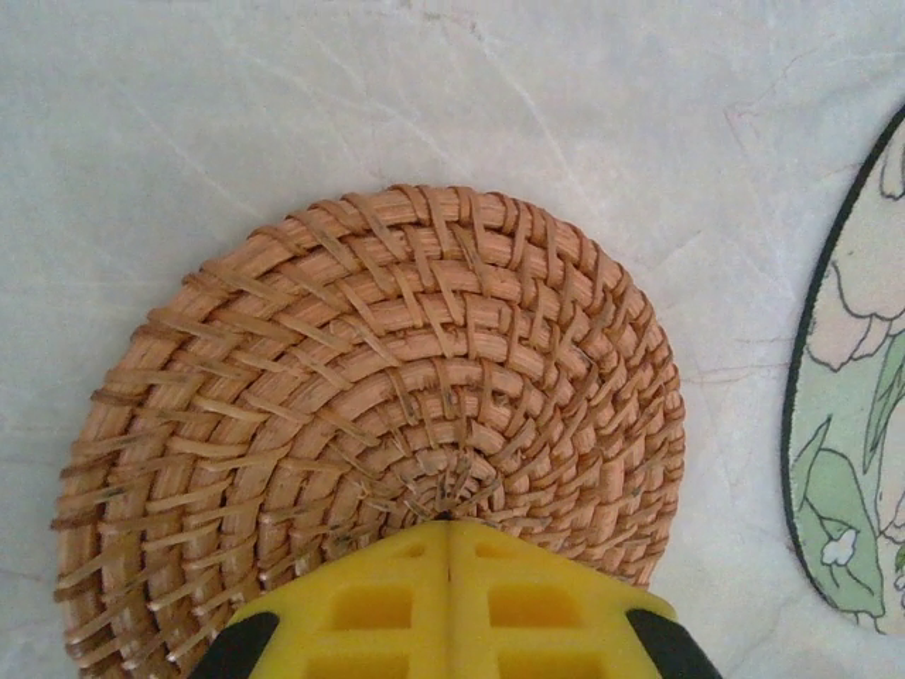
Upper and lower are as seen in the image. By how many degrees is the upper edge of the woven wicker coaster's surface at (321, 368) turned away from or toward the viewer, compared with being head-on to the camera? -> 15 degrees toward.
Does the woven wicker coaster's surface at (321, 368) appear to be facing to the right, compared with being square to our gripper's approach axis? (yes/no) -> Yes.
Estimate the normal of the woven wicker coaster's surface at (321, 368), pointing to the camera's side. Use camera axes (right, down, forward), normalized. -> [0.35, 0.21, -0.91]
